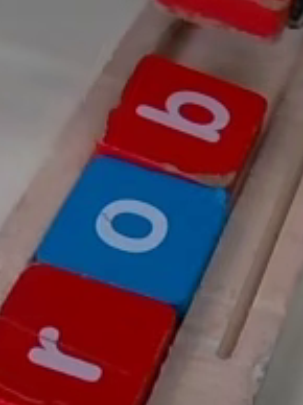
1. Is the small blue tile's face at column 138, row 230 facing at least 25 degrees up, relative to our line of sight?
yep
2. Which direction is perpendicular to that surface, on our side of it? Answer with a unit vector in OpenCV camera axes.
x=0.08, y=-0.66, z=-0.75
